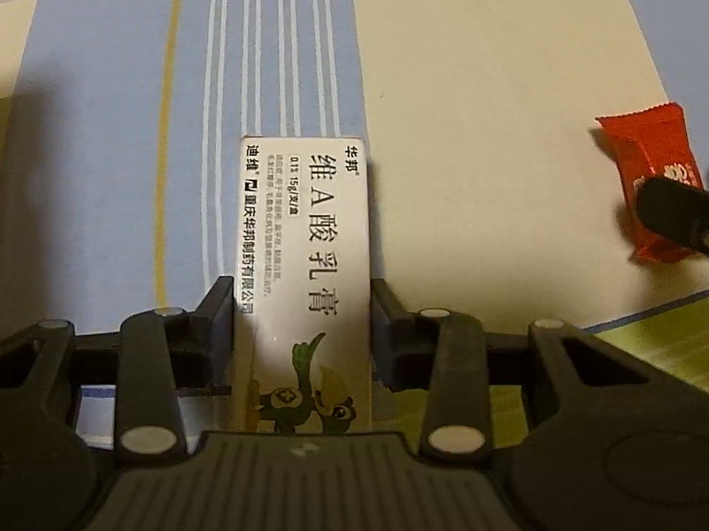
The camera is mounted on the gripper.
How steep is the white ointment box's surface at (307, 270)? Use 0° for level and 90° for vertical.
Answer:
1 deg
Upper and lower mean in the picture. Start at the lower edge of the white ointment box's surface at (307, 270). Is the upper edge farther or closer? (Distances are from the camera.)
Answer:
farther
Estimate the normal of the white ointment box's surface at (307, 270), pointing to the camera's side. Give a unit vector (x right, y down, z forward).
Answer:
[0.09, -0.19, -0.98]
